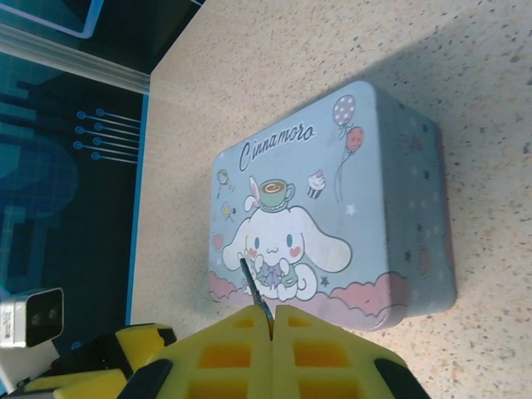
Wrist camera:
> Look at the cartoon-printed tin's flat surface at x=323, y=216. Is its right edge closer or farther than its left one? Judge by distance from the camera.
Closer.
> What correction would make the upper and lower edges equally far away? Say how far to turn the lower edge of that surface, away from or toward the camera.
Turn it away from the camera by 6°.
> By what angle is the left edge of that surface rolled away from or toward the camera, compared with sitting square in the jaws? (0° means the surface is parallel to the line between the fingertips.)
Away from the camera by 52°.
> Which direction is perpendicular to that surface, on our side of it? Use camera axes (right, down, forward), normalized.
x=-0.80, y=-0.11, z=-0.59
